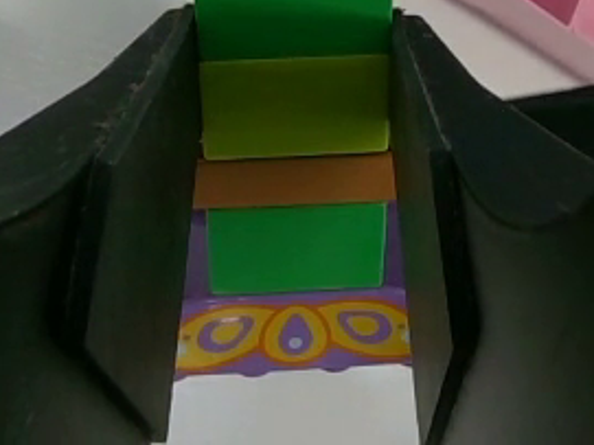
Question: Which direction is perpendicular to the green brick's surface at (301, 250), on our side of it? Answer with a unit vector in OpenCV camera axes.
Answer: (0.06, 0.64, -0.77)

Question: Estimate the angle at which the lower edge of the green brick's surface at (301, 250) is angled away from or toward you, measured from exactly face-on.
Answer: away by 41 deg

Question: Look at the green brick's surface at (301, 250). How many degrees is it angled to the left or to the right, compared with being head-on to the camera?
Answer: right by 5 deg

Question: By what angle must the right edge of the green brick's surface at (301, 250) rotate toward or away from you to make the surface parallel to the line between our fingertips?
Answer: turn it toward me by 5 deg

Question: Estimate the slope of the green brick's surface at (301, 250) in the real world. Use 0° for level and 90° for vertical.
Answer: 31 deg

